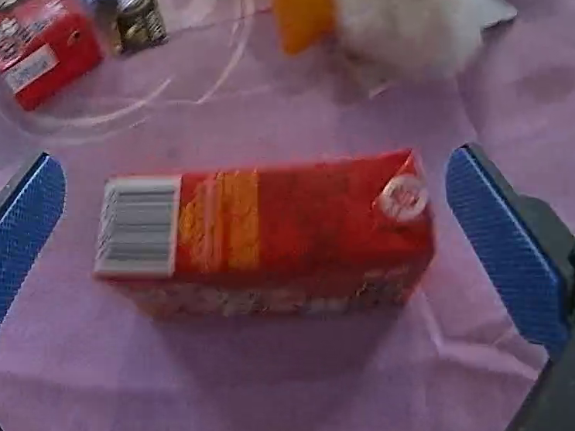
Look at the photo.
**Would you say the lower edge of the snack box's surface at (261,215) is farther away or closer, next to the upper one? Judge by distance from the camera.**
Closer.

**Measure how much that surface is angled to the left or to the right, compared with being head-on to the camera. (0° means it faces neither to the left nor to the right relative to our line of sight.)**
7 deg left.

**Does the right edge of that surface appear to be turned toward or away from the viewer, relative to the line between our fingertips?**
Toward.

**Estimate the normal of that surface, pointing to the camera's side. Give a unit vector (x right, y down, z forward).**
[-0.08, -0.27, -0.96]

